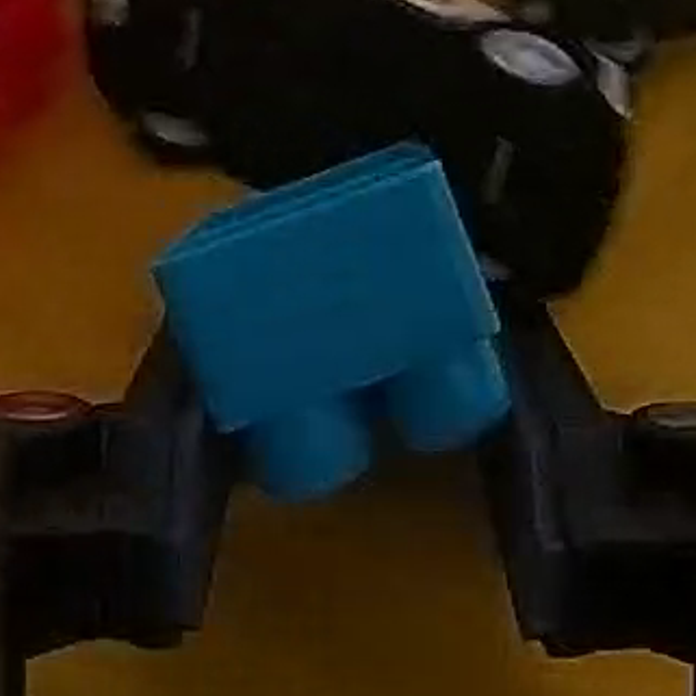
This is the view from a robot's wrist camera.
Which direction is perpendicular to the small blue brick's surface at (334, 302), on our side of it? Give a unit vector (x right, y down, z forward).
(0.07, 0.27, -0.96)

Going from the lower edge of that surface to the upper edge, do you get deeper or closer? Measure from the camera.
Closer.

